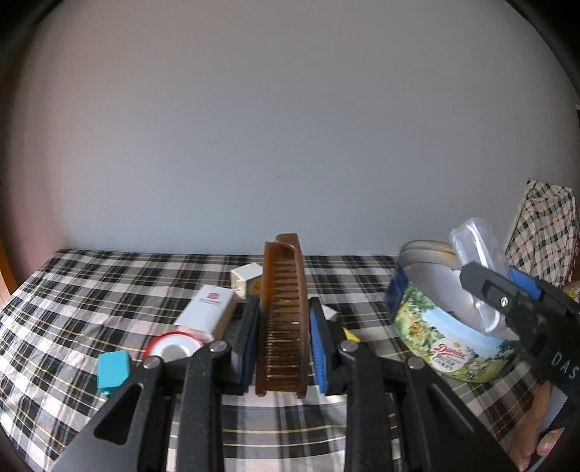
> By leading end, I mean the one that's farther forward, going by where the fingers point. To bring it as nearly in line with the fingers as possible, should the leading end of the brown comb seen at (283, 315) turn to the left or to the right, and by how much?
Turn it left by 1°
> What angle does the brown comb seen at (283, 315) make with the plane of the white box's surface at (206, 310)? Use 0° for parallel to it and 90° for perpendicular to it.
25°
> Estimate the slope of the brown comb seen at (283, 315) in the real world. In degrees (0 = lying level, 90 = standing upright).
24°
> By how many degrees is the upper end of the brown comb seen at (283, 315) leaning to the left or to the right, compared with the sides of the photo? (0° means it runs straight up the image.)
Right by 1°
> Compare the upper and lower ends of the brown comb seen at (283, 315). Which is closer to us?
Lower
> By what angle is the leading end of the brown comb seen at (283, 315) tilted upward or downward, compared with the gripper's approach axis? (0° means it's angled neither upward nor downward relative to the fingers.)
Up by 34°
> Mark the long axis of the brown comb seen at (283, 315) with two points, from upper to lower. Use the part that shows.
(284, 233) and (282, 397)
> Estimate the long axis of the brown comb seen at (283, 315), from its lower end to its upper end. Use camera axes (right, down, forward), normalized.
x=-0.01, y=-0.73, z=0.69
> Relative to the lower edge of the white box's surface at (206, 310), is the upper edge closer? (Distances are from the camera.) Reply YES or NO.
NO
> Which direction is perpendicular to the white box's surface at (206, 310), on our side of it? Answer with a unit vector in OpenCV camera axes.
x=0.12, y=-0.92, z=-0.36
